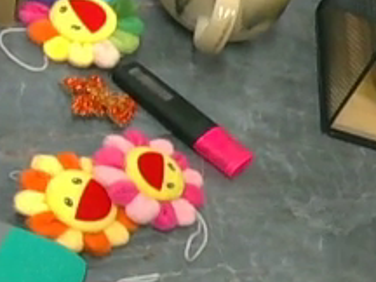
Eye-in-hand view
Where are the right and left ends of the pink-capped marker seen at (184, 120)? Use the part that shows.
(244, 169) and (118, 65)

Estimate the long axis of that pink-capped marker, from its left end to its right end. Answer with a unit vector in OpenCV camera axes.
x=0.71, y=0.63, z=-0.30

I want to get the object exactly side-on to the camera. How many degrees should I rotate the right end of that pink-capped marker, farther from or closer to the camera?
Turn it farther from the camera by 19 degrees

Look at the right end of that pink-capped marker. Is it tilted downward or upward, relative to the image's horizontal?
Downward

